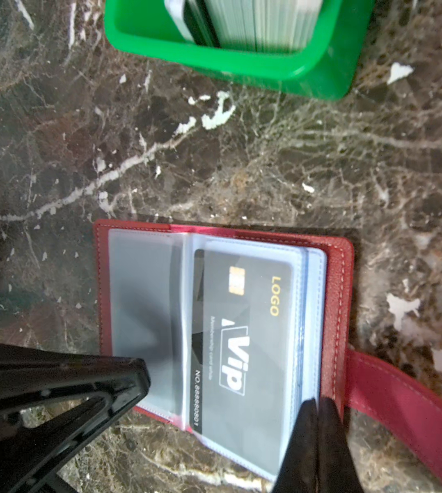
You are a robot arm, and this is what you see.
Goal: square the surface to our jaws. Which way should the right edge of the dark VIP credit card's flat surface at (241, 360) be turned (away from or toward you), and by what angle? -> turn it 26 degrees away from me
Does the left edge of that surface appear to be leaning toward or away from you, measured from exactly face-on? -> away
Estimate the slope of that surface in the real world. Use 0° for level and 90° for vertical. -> 1 degree
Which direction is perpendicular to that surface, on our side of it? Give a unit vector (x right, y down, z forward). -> (-0.70, 0.04, -0.71)
